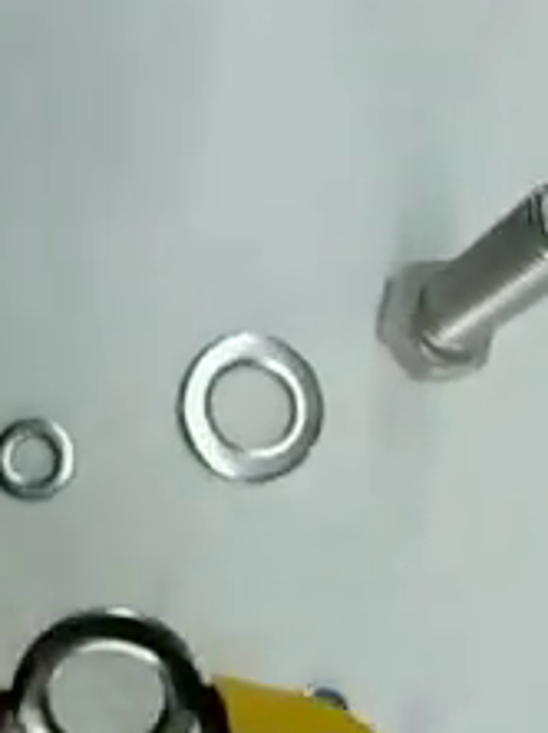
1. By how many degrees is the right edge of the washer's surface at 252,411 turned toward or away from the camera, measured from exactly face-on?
15 degrees away
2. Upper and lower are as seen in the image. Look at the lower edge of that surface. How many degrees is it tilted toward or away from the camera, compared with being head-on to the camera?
12 degrees toward
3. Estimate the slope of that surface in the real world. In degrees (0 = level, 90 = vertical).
1 degree
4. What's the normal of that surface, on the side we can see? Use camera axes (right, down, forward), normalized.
(0.28, -0.26, -0.92)
